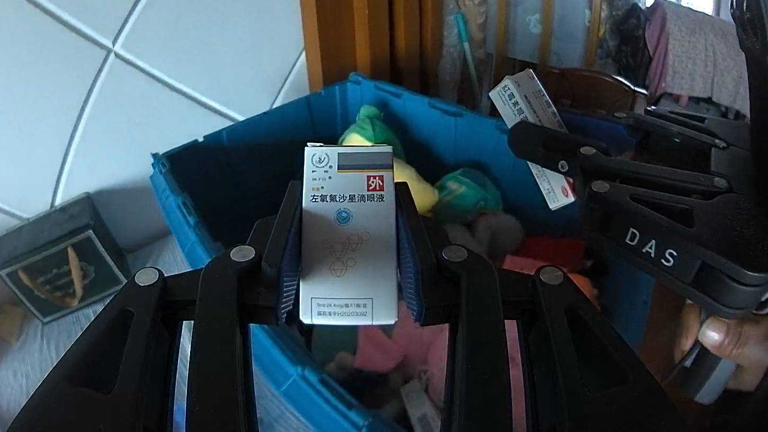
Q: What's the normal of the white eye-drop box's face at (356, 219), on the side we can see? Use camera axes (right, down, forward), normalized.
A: x=0.10, y=-0.12, z=-0.99
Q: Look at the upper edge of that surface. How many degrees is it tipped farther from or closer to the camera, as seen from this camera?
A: 6° farther from the camera
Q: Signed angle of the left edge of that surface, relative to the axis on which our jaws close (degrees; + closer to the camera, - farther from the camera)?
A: -1
